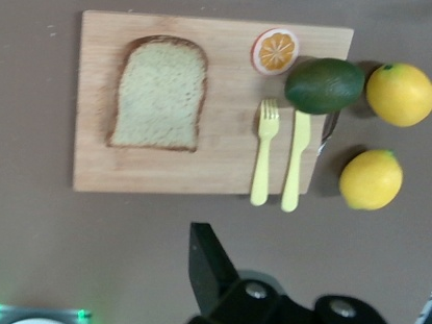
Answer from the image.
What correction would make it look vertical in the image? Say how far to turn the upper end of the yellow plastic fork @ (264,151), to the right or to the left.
Turn it left by 7°.

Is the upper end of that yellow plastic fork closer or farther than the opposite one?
Closer.

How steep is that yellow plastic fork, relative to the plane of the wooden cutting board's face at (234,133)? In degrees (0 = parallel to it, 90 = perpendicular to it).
3°.

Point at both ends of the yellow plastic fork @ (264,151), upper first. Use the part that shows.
(270,99) and (257,206)

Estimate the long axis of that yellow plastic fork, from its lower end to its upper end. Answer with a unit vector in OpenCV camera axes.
x=0.08, y=-0.83, z=-0.55

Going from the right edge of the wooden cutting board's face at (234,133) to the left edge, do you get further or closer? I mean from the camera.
Closer.

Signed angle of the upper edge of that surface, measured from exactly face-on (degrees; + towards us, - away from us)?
29

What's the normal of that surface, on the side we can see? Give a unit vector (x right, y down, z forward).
x=0.30, y=0.51, z=-0.81

